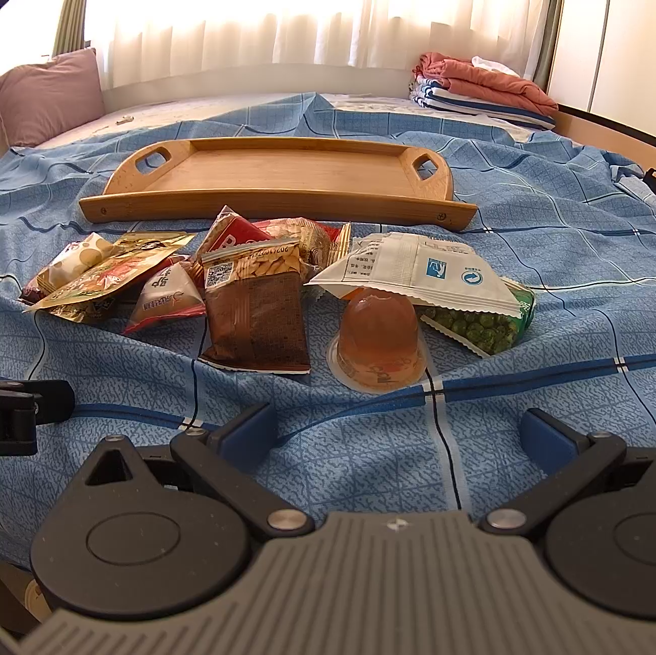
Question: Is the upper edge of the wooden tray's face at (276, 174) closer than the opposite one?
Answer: no

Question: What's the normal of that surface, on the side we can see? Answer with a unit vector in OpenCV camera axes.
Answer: [0.03, -0.79, -0.62]

